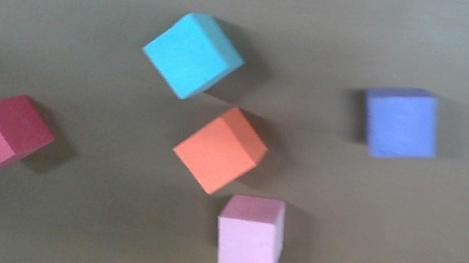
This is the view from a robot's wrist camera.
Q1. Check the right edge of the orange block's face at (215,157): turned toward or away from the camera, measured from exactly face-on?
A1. toward

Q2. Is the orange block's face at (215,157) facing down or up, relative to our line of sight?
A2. down

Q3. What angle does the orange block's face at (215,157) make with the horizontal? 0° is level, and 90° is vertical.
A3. 1°

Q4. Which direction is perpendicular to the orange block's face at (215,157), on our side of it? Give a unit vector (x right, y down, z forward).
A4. x=-0.29, y=0.22, z=-0.93

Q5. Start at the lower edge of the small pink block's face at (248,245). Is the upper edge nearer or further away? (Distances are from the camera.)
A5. nearer

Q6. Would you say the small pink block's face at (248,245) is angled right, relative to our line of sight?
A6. nope

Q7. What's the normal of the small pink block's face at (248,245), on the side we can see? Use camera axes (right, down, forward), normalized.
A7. x=-0.28, y=0.22, z=-0.93

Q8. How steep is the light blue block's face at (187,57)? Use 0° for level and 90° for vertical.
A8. 1°

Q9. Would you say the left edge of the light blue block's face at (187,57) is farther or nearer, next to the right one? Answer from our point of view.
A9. farther

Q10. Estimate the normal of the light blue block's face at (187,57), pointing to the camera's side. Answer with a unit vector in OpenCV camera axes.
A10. x=-0.29, y=0.25, z=-0.92

